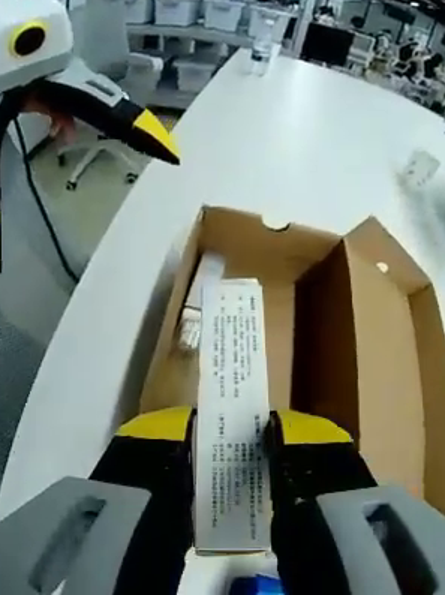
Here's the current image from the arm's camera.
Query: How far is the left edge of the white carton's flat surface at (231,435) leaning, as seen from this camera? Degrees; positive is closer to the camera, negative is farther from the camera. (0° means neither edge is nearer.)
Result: 5
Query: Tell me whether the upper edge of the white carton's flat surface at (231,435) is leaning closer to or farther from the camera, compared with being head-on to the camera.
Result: Farther.
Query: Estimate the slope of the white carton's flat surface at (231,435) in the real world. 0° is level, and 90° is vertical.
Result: 5°.
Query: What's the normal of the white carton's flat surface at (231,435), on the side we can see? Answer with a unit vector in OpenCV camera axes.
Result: [0.07, -0.55, -0.83]
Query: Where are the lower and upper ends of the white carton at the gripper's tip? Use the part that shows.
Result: (231,556) and (233,258)
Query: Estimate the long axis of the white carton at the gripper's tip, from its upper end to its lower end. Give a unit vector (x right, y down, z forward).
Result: [-0.02, 0.84, -0.54]
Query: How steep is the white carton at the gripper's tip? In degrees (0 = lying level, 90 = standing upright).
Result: 1°.
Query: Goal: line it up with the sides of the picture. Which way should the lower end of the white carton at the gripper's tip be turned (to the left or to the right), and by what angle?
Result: 0°.
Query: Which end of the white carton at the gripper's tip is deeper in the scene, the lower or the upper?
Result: Upper.
